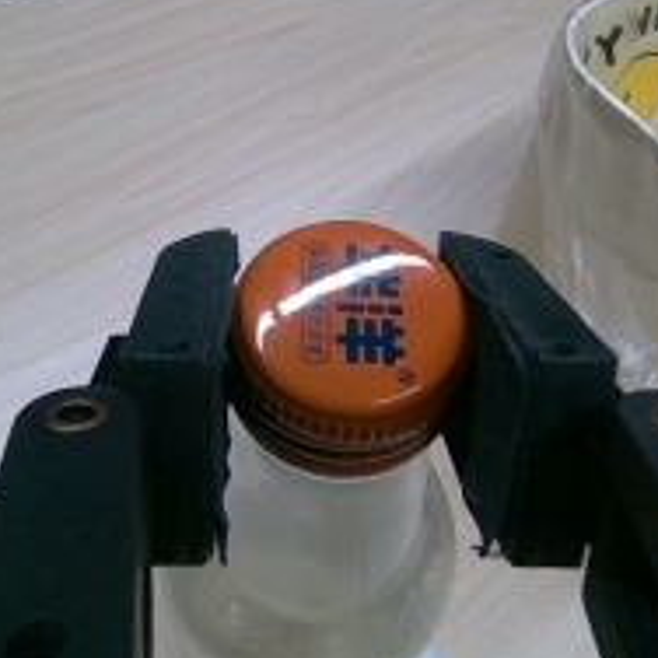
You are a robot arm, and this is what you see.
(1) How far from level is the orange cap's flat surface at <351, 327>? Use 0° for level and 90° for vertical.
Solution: 4°
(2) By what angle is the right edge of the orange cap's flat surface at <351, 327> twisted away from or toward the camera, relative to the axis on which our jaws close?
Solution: 0°
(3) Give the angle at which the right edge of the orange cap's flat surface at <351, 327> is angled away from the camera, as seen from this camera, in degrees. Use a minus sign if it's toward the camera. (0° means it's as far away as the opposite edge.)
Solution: 5
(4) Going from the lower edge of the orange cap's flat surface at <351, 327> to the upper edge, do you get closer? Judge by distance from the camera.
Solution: no
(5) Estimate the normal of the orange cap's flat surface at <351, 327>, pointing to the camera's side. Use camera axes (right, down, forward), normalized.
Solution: [0.06, -0.54, -0.84]
